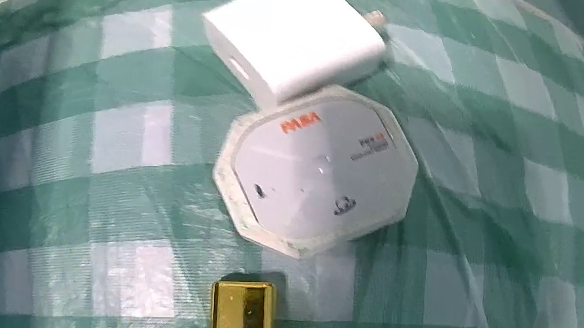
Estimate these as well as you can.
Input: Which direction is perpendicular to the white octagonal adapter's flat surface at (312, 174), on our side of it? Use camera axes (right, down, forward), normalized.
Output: (0.08, -0.29, -0.95)
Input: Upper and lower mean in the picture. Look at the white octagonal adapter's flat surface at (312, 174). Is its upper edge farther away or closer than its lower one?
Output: farther away
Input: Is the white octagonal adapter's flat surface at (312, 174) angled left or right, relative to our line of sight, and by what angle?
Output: 8° right
